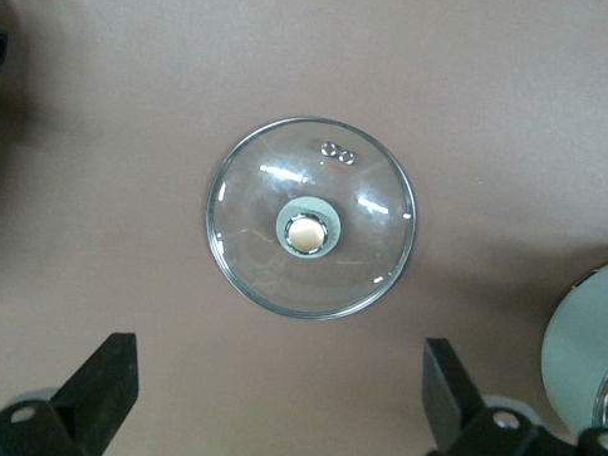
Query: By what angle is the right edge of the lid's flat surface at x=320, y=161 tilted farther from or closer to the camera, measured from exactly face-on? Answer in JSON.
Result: {"direction": "closer", "degrees": 2}
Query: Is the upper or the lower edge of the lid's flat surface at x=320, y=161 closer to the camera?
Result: upper
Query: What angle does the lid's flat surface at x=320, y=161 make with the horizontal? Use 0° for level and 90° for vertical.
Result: 0 degrees
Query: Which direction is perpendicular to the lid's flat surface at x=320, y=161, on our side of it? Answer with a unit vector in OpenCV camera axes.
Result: (-0.07, 0.27, -0.96)
